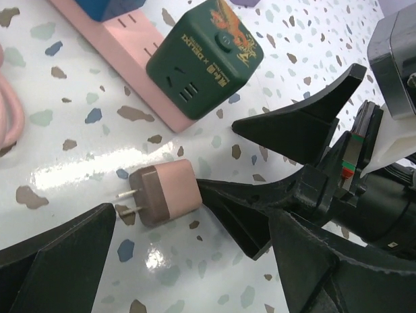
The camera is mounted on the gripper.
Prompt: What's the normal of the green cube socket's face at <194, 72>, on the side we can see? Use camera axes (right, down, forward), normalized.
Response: [-0.39, 0.61, -0.70]

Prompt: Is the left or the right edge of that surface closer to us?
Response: Right.

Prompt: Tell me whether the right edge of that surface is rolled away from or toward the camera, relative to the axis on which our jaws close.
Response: Toward.

